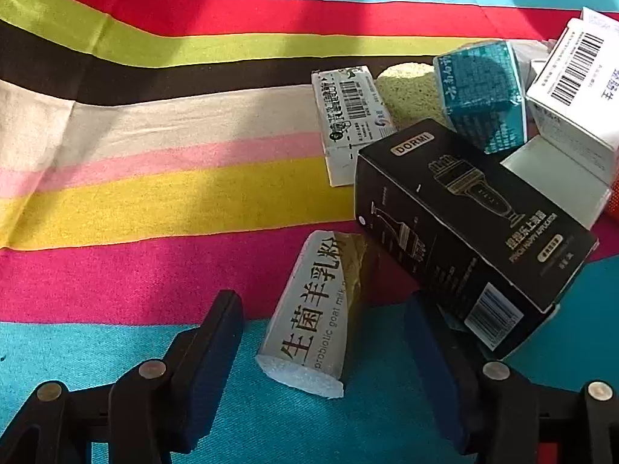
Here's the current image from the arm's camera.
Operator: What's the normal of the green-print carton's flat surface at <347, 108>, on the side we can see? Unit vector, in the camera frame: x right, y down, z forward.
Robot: [-0.15, -0.61, -0.77]
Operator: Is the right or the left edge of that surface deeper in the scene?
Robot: The left edge
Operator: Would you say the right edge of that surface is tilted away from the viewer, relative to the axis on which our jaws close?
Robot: No
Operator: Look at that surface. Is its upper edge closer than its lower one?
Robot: No
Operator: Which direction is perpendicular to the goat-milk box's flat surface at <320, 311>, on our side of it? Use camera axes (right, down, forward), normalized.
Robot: [-0.09, -0.56, -0.82]
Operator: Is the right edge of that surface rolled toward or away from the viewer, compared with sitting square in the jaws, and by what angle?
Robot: 4 deg toward the viewer
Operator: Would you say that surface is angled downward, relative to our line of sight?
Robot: No
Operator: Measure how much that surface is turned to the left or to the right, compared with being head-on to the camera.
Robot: 4 deg to the left
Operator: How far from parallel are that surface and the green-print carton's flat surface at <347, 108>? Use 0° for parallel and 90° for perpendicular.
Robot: 6 deg
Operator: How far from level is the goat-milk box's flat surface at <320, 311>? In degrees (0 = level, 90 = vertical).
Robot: 6 deg
